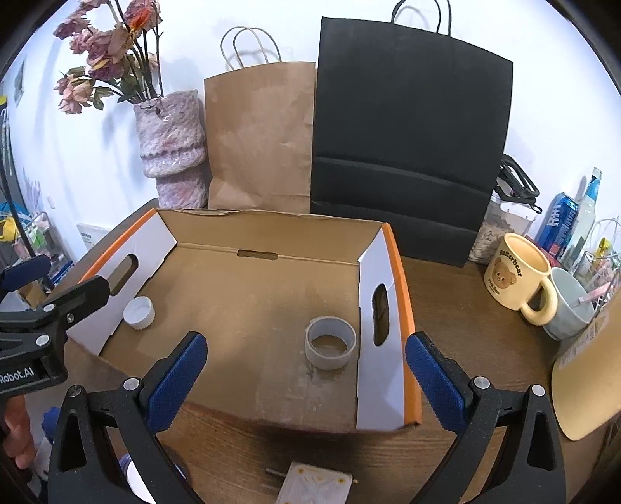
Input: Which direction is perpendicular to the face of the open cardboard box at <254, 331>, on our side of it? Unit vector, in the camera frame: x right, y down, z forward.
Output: x=0.03, y=-0.79, z=-0.61
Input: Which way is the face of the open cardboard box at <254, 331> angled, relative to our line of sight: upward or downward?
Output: Upward
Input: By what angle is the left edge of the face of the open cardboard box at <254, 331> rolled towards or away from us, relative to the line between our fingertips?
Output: 1° towards us
